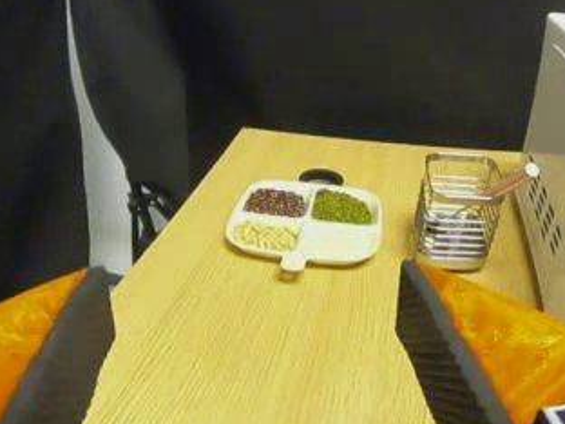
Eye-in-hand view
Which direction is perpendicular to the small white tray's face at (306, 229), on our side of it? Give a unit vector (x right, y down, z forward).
x=0.07, y=-0.81, z=-0.58
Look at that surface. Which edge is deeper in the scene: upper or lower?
Upper.
